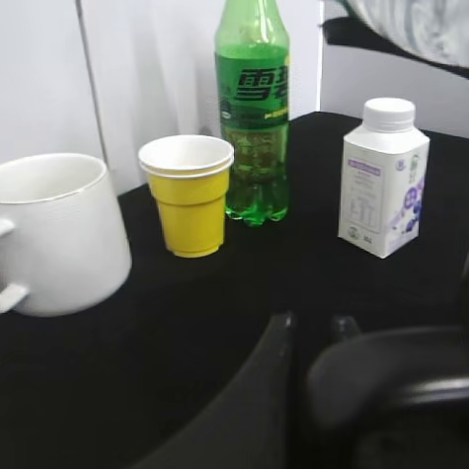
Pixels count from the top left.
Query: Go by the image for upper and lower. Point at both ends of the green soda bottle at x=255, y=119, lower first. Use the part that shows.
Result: x=262, y=226 and x=246, y=0
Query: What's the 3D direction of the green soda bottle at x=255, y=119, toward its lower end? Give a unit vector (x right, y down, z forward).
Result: (0.09, 0.85, 0.52)
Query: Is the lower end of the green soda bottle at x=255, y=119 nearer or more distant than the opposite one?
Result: more distant
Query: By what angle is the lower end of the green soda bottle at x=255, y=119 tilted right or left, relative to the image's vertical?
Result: 4° right
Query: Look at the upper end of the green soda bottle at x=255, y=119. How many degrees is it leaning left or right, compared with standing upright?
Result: 2° left
